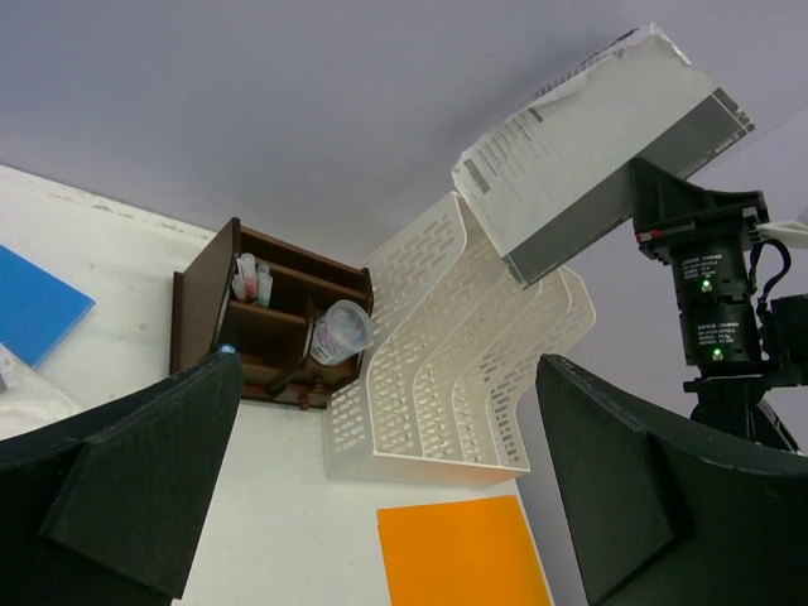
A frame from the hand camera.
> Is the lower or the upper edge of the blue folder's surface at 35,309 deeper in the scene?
upper
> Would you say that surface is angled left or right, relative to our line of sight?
right
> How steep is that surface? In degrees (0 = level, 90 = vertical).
5 degrees
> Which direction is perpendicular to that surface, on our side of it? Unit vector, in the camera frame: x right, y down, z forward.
x=0.62, y=-0.50, z=-0.60
